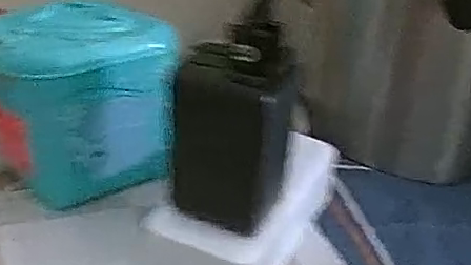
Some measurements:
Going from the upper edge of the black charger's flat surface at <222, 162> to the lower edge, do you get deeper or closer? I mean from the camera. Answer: deeper
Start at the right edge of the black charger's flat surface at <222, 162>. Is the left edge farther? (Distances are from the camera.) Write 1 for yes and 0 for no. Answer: 1
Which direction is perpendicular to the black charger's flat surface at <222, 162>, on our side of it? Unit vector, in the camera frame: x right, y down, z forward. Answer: x=-0.33, y=0.45, z=-0.83
